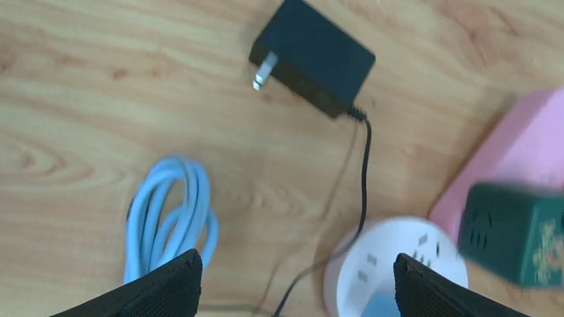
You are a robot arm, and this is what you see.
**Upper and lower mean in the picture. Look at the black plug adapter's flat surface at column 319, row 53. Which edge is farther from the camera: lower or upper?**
the upper edge

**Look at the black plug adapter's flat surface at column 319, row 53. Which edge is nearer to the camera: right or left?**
the left edge

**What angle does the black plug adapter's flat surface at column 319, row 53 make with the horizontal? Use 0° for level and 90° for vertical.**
2 degrees

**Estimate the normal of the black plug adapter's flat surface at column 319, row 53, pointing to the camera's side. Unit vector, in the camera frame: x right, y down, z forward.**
(0.21, -0.16, -0.96)

